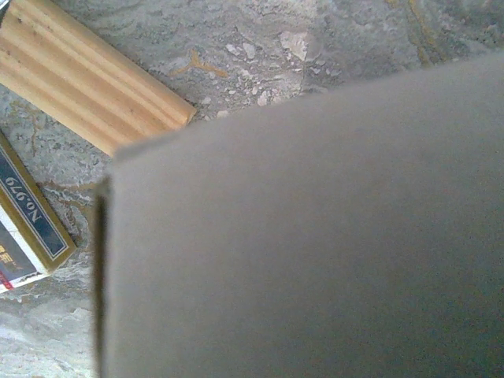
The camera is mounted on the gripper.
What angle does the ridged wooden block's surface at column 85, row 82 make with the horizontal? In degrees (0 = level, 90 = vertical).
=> 1°.
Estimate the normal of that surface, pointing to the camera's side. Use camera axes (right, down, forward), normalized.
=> (-0.02, 0.34, -0.94)
